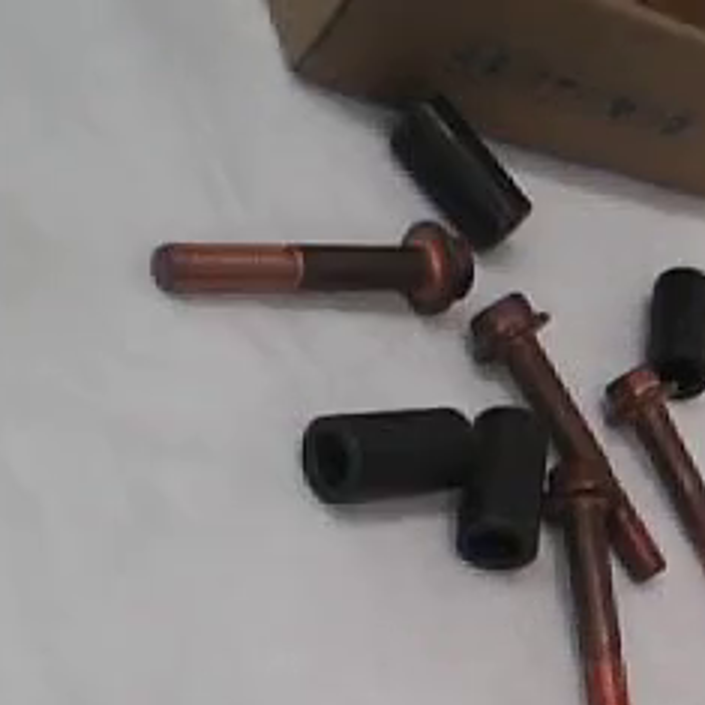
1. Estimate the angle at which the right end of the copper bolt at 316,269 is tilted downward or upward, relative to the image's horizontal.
0 degrees.
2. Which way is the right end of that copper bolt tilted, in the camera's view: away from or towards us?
Away from us.
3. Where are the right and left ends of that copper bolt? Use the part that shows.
473,268 and 151,269
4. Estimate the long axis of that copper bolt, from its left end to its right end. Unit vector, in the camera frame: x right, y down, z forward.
x=0.80, y=-0.07, z=0.59
